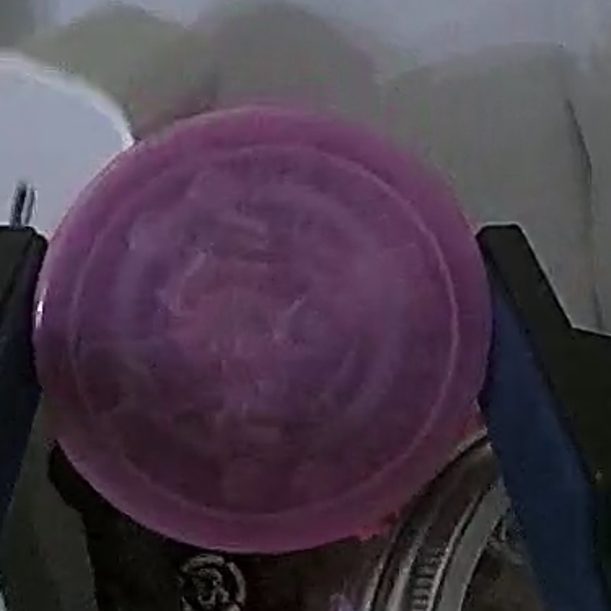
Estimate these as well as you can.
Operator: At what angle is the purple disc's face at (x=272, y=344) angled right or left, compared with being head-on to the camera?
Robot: right by 7 degrees
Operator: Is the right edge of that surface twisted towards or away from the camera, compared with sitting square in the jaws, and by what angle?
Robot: away by 5 degrees
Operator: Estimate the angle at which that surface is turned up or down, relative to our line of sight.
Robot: up by 1 degree
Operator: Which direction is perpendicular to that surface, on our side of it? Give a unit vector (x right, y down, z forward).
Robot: [0.16, -0.05, -0.99]
